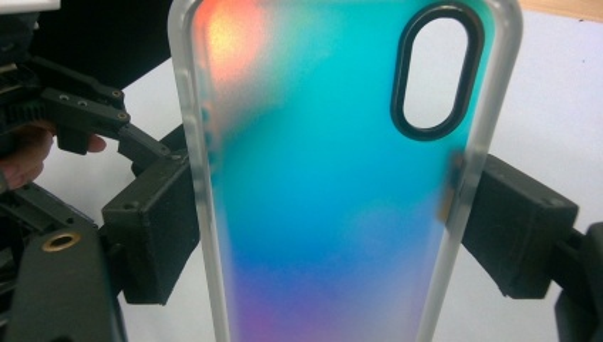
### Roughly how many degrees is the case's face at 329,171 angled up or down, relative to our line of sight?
Down by 25°

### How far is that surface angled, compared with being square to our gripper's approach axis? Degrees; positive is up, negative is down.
-7

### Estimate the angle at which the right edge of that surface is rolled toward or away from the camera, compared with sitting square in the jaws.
Toward by 4°

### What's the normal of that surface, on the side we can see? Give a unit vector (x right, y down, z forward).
(-0.07, 0.42, -0.91)

